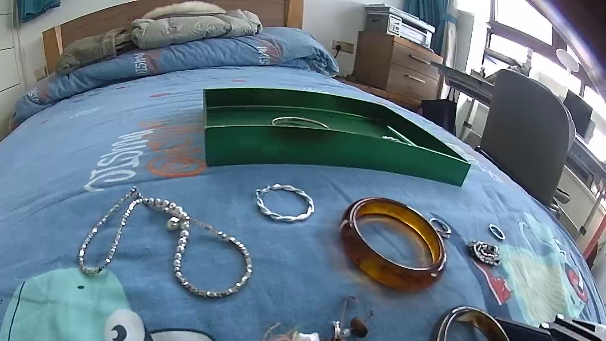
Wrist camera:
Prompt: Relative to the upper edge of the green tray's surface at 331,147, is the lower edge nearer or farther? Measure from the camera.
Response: farther

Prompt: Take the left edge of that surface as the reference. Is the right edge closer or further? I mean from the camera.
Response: further

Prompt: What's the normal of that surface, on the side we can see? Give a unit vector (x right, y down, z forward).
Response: x=0.29, y=0.41, z=-0.86

